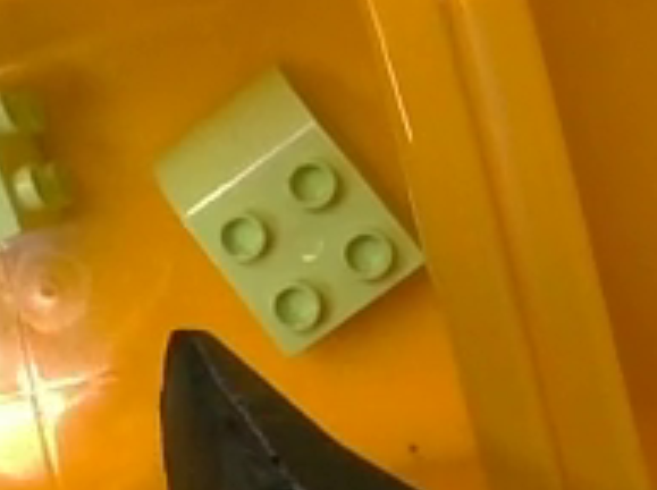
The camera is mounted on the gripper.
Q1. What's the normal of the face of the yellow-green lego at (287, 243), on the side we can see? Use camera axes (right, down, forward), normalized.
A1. [-0.09, 0.08, -0.99]

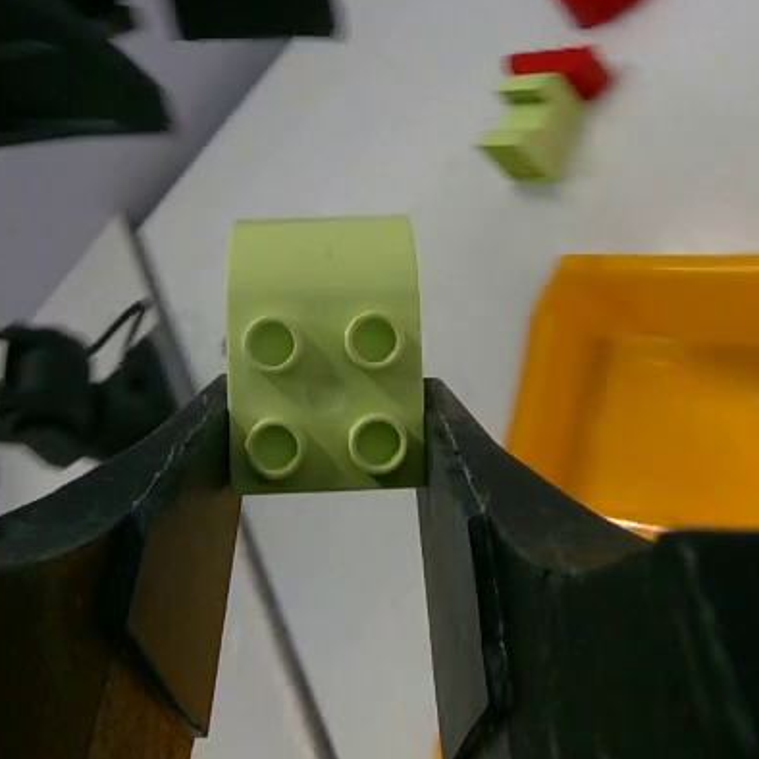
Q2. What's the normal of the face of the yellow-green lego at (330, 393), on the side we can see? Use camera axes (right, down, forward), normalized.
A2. [0.08, -0.02, -1.00]

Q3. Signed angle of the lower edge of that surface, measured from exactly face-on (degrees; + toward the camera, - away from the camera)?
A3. 0

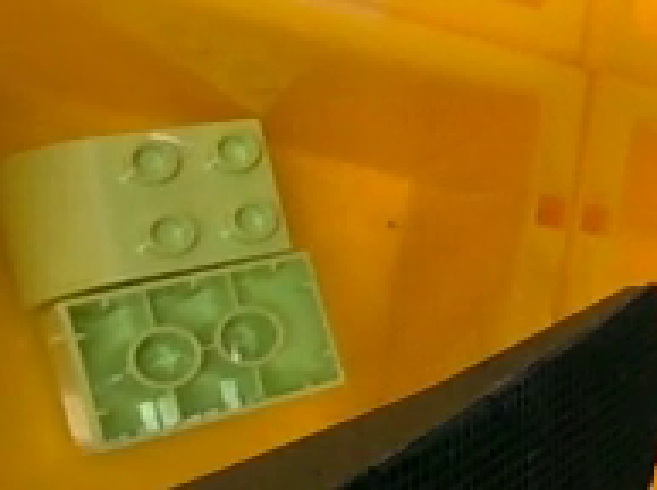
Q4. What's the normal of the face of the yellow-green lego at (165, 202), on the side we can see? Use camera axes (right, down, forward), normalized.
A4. [0.25, -0.18, -0.95]

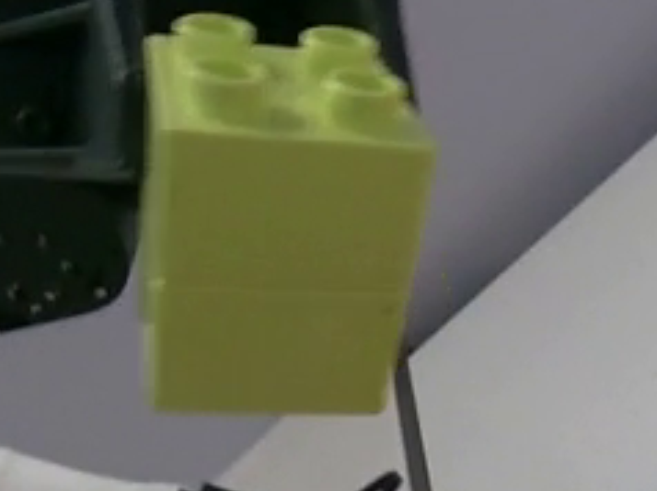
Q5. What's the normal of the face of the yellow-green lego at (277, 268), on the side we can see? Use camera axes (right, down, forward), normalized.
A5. [0.13, 0.42, -0.90]

